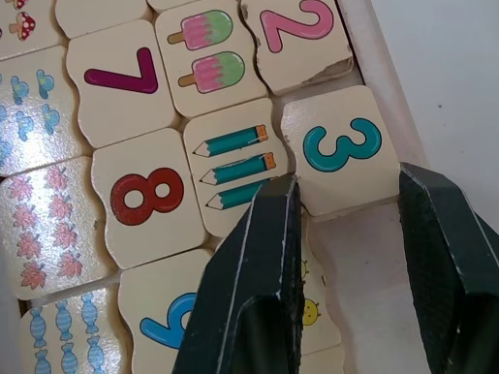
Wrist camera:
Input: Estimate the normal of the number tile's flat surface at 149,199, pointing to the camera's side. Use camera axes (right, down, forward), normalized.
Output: [-0.19, -0.05, -0.98]
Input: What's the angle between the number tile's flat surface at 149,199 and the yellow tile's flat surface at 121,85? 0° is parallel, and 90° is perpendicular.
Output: 0 deg
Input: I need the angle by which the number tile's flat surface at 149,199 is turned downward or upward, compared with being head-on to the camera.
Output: up by 2 deg
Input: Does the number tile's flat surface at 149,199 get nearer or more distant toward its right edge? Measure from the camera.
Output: nearer
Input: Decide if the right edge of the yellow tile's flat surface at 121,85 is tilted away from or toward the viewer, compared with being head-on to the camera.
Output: toward
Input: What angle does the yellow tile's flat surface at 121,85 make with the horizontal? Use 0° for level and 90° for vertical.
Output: 1 deg
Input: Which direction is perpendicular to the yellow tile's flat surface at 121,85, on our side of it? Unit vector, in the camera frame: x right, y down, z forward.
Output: [-0.18, -0.05, -0.98]
